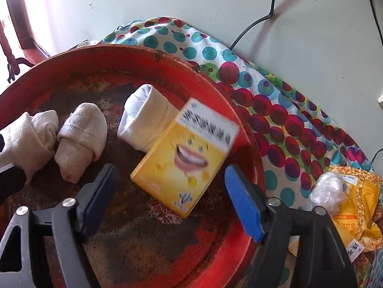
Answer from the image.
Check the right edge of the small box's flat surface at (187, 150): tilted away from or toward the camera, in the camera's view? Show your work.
Normal (right, down, forward): x=0.21, y=-0.21, z=-0.95
Result: Away
